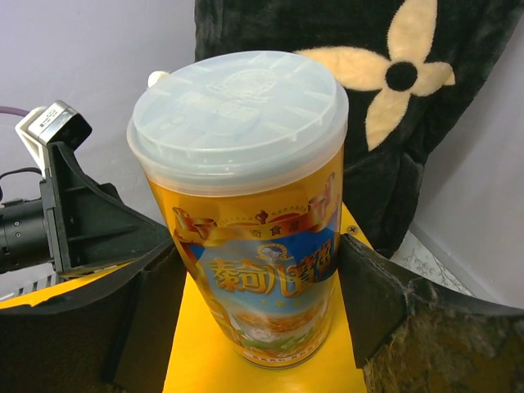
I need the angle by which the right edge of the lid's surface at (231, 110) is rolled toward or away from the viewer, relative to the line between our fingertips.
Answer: Toward by 5°
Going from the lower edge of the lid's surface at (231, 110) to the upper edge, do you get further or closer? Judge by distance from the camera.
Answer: Further
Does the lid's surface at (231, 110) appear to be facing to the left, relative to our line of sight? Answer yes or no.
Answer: Yes
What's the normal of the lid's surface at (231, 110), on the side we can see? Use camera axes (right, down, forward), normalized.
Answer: (-0.11, -0.69, -0.72)
